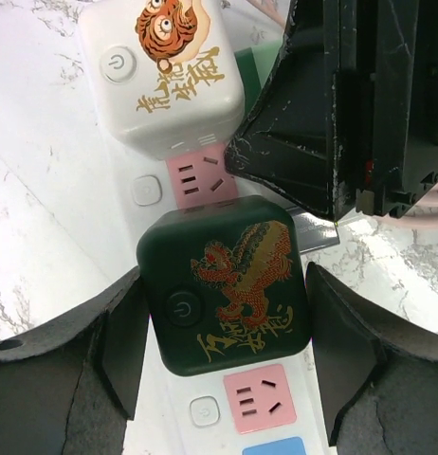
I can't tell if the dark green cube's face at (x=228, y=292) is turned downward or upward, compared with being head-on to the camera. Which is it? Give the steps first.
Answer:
Normal (right, down, forward): [0.00, 0.12, -0.99]
Result: Downward
